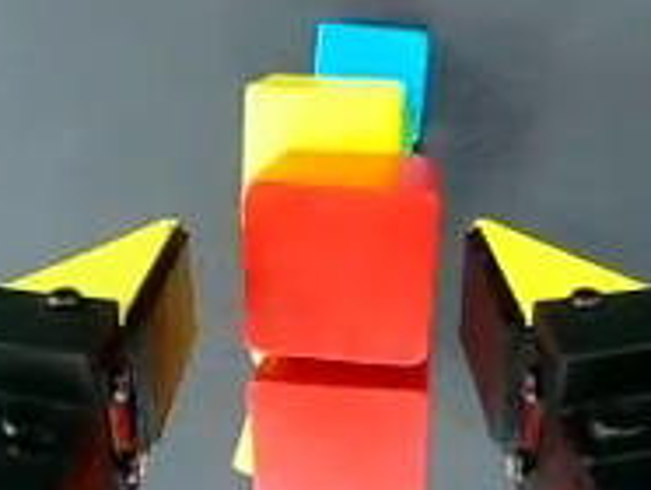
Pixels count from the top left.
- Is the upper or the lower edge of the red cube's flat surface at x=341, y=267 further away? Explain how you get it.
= Normal (right, down, forward): [-0.18, 0.30, -0.94]
Result: Lower
